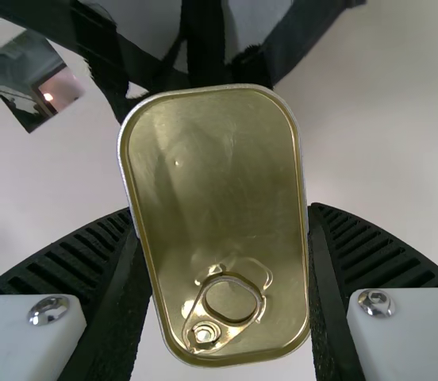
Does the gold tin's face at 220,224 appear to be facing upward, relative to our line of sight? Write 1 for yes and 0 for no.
0
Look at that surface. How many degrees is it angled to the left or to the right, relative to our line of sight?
1° to the left
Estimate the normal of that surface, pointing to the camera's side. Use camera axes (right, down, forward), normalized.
[-0.03, 0.14, -0.99]
